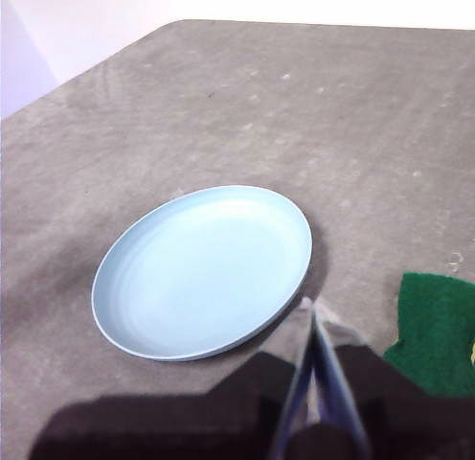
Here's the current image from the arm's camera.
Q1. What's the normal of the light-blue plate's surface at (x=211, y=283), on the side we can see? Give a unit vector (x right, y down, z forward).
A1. (-0.28, -0.69, -0.66)

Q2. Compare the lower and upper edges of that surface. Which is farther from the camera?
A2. the upper edge

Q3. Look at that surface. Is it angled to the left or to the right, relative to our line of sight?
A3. to the left

